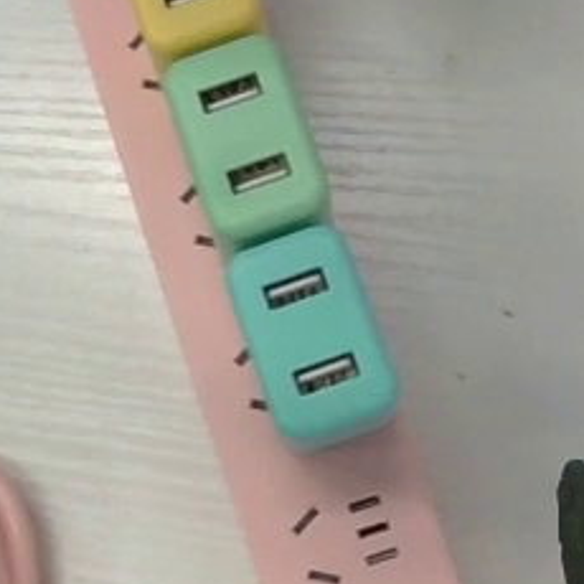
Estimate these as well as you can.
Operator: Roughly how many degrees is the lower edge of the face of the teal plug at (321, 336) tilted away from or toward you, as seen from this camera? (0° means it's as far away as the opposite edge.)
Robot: 8° toward me
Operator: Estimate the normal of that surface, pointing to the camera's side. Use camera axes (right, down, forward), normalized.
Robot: x=-0.04, y=-0.18, z=-0.98
